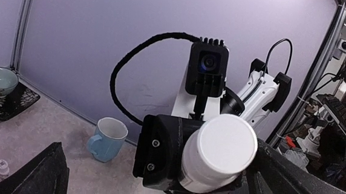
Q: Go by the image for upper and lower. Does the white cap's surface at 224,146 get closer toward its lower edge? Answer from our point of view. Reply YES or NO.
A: YES
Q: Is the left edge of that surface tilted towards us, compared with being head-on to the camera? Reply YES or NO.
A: YES
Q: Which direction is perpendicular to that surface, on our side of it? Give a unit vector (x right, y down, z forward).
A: [0.08, -0.45, -0.89]
